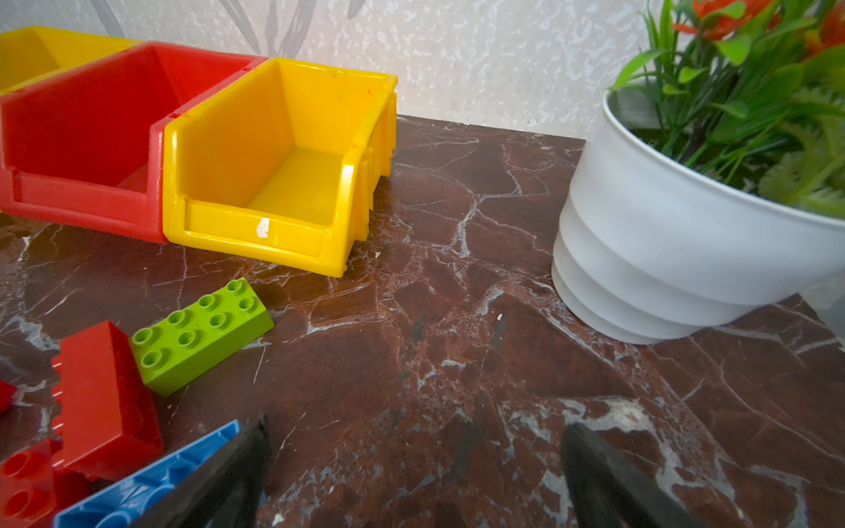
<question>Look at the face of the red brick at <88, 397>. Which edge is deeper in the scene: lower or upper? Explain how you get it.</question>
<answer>Normal (right, down, forward): x=0.13, y=-0.73, z=-0.67
Result: the upper edge</answer>
